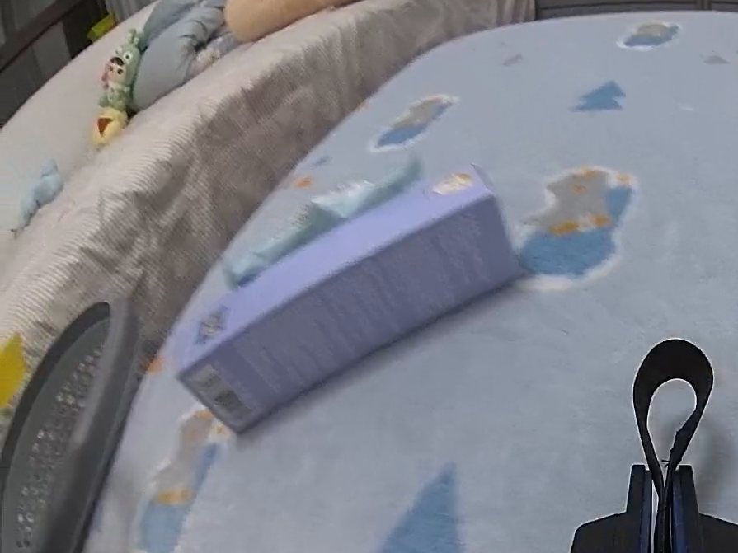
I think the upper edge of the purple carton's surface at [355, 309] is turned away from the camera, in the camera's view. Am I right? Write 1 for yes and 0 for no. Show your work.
Normal (right, down, forward): x=0.12, y=0.52, z=-0.85
Result: 0

